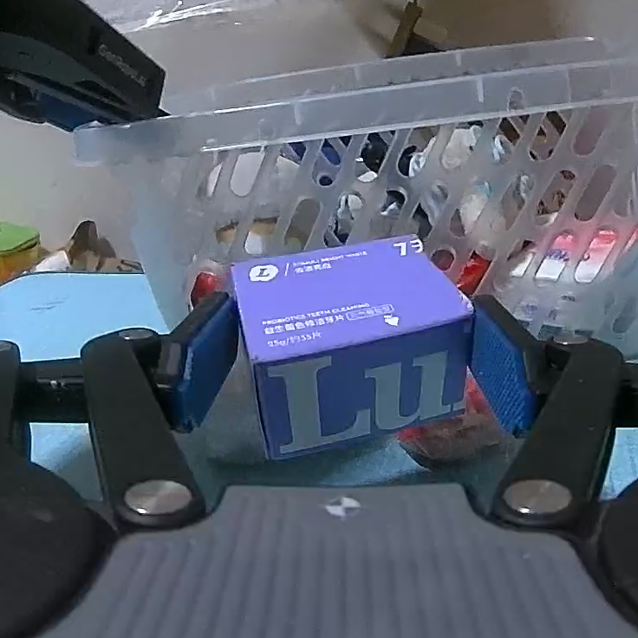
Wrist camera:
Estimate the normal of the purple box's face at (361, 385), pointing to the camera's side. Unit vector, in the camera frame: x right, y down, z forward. (0.17, 0.52, -0.84)
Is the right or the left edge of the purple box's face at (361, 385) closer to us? Left
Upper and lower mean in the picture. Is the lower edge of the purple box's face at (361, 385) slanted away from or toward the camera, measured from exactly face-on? Away
